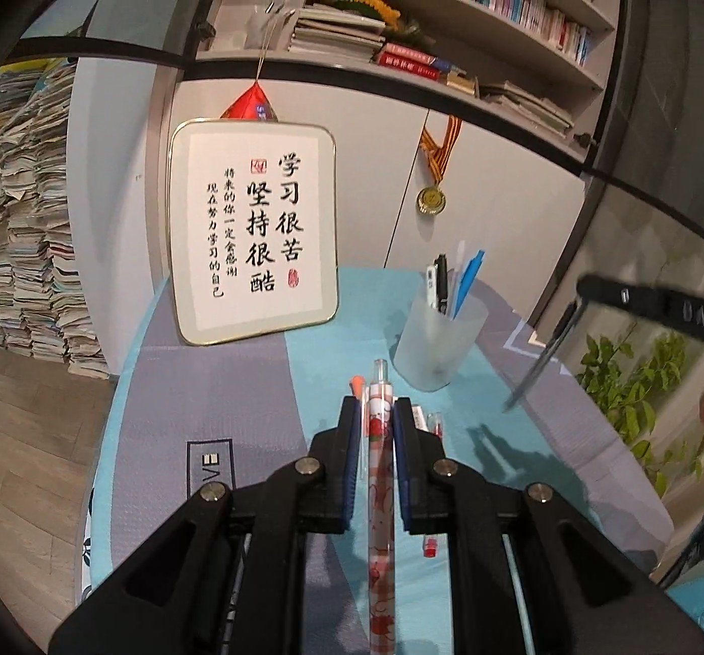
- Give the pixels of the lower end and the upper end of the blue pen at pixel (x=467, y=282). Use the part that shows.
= (x=452, y=316) and (x=481, y=249)
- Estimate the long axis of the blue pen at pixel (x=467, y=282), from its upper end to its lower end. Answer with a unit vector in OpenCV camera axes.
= [-0.33, 0.89, 0.30]
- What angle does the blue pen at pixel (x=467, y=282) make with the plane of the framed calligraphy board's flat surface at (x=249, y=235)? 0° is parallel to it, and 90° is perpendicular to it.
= 14 degrees
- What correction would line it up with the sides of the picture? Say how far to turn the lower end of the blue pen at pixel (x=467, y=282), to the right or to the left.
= turn it 23 degrees right
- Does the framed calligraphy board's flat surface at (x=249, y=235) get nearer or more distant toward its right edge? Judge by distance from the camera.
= more distant
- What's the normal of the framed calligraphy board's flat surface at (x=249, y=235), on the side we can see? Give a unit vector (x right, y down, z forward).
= [0.52, 0.20, -0.83]
